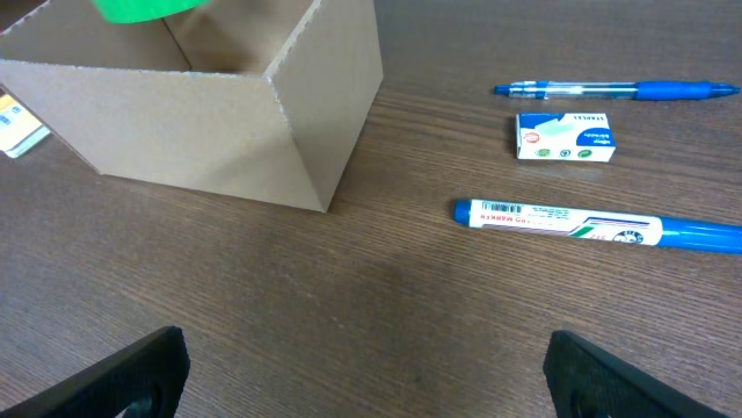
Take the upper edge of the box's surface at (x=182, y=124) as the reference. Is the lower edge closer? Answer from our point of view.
No.

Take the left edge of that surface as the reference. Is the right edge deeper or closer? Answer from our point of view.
Closer.

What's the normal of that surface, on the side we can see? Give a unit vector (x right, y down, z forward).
(-0.28, 0.83, -0.48)

